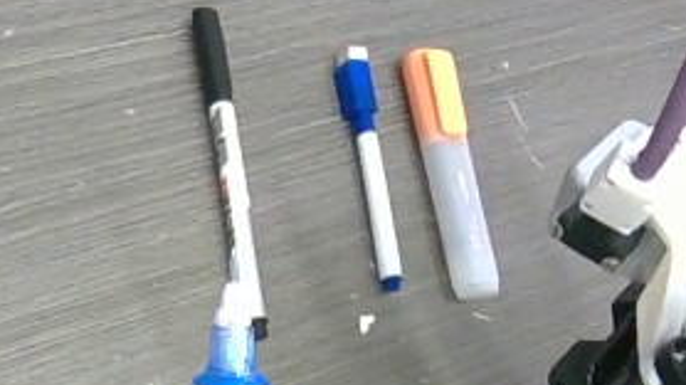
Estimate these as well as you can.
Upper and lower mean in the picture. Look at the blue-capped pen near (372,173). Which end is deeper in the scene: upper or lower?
the upper end
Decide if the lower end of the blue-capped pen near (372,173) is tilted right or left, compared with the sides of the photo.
right
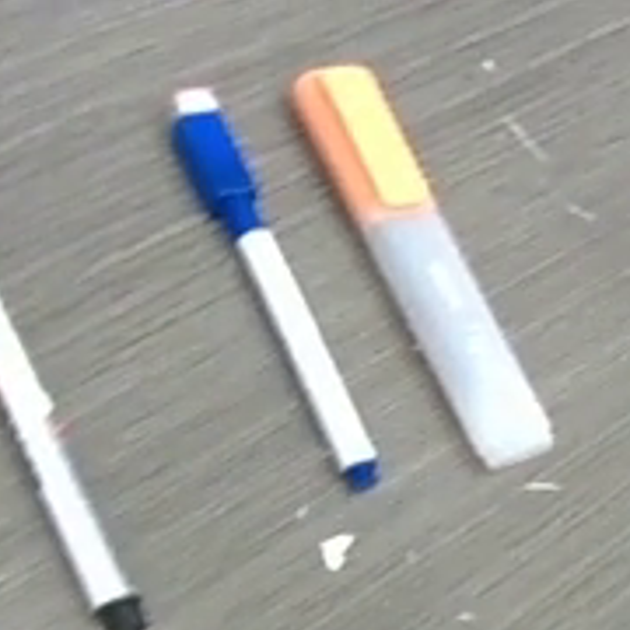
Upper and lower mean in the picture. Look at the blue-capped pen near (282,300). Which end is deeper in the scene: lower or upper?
the upper end
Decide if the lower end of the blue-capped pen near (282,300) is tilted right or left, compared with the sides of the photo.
right
